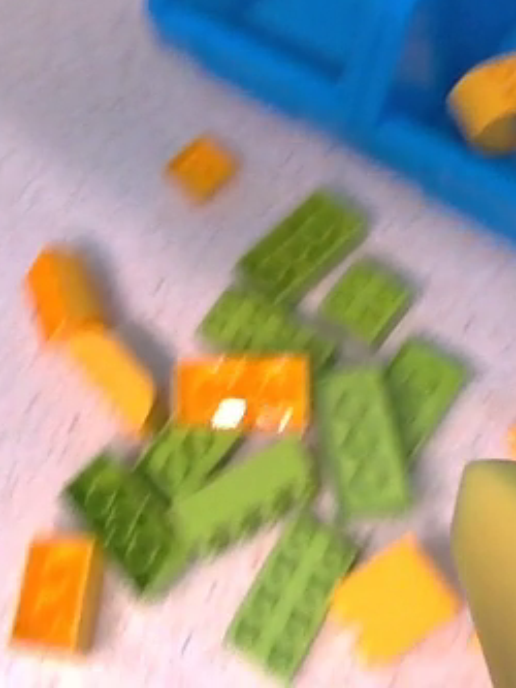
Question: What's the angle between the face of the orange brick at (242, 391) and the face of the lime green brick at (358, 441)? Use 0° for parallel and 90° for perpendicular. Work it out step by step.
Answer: Normal (right, down, forward): (-0.28, -0.07, -0.96)
Other normal: (-0.09, -0.27, -0.96)
Result: 16 deg

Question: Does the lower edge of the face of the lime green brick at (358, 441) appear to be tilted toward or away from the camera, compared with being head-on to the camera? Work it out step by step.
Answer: Normal (right, down, forward): (-0.09, -0.27, -0.96)
Result: toward

